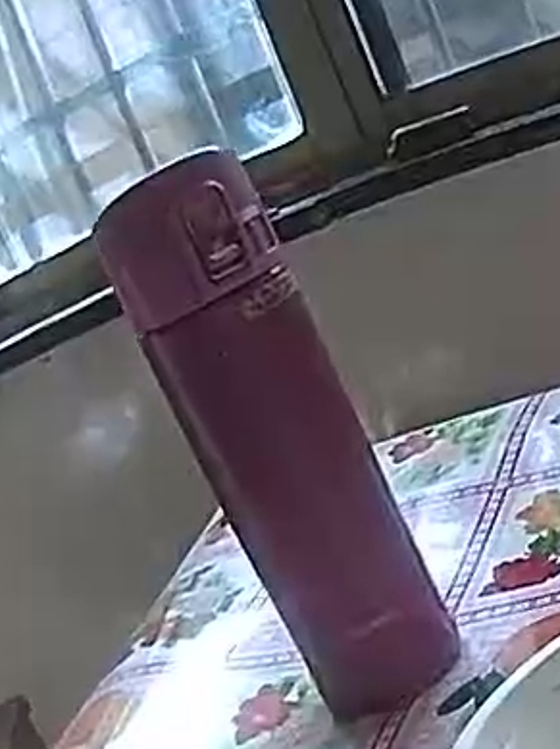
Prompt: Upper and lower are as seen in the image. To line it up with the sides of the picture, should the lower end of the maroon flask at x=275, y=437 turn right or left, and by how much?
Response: Turn it 25 degrees left

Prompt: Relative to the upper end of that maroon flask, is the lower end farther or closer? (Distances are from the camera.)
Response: Farther

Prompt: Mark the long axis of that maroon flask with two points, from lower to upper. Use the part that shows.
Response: x=404, y=700 and x=157, y=172

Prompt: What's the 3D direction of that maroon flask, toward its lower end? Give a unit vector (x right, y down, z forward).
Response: x=0.41, y=0.88, z=0.22

